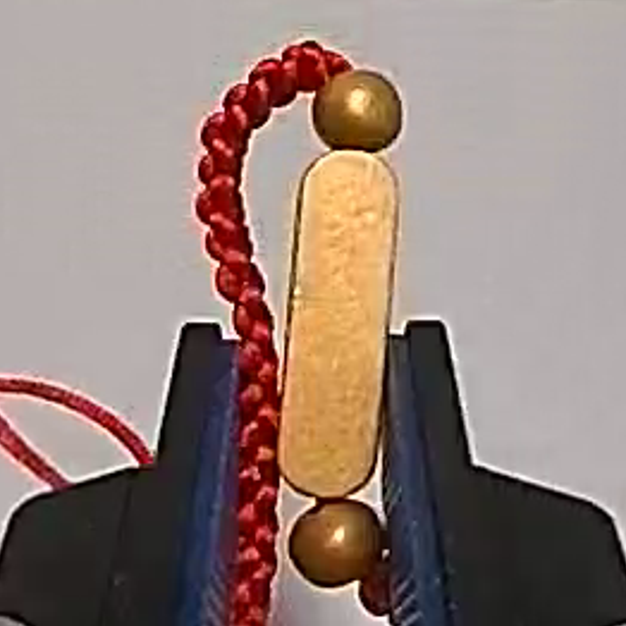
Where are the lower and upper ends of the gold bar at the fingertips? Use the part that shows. 324,498 and 351,150
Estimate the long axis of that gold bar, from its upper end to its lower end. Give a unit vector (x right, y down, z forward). [-0.08, 0.99, -0.15]
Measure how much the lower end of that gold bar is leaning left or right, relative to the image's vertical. Left by 4°
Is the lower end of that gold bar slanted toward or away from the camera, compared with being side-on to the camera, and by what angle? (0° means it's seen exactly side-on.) Toward by 8°
